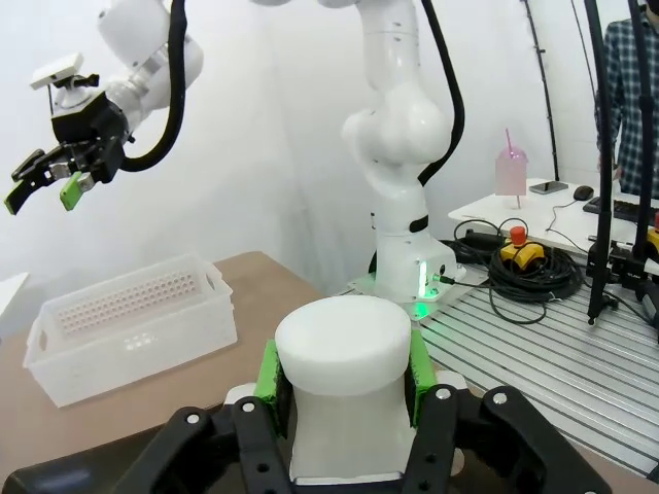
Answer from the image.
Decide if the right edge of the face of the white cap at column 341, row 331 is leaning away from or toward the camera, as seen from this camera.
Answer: Toward the camera.
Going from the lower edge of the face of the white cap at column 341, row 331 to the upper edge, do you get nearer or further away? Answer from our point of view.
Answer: Further away.
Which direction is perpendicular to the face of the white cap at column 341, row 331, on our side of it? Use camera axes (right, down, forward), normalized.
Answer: x=-0.11, y=-0.93, z=-0.36
